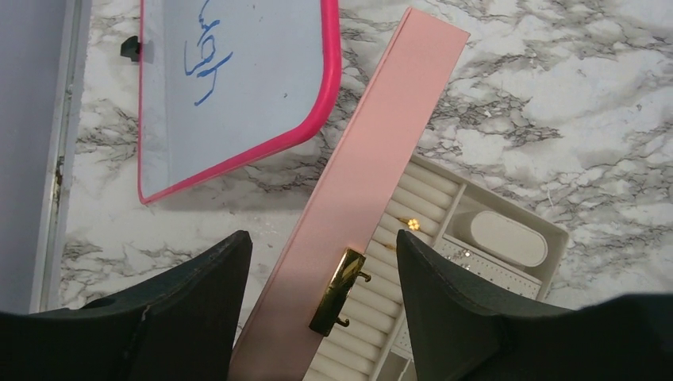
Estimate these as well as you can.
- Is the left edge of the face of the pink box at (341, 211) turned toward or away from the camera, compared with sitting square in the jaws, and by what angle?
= 5° toward
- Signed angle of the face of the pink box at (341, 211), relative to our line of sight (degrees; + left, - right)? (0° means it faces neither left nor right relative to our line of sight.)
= -6
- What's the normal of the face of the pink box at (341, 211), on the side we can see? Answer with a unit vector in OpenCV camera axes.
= (0.09, -0.05, -0.99)
